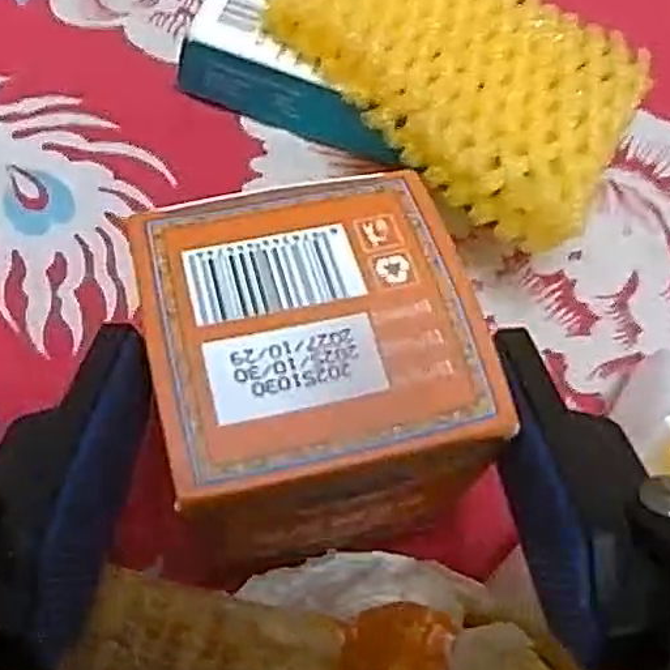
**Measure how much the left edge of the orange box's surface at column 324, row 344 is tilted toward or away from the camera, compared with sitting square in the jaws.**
Toward by 3°.

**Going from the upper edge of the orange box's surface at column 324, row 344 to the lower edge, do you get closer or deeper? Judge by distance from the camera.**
Closer.

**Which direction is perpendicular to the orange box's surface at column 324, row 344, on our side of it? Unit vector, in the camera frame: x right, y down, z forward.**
x=0.08, y=-0.43, z=-0.90

